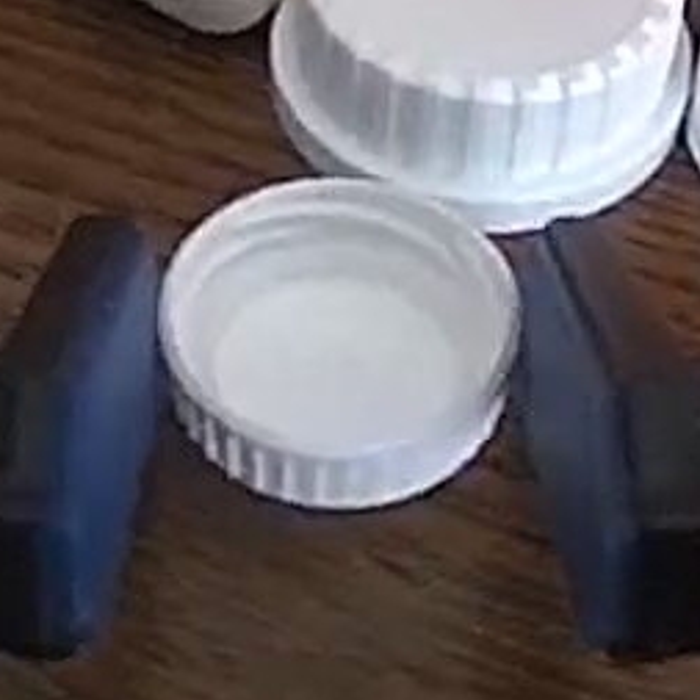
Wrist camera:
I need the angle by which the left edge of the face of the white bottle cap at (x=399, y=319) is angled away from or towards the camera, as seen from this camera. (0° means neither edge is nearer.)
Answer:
towards by 5 degrees
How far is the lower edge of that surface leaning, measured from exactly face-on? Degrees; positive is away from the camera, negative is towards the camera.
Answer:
-4
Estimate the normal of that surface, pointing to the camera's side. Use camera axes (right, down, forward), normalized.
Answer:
[0.06, -0.06, -1.00]
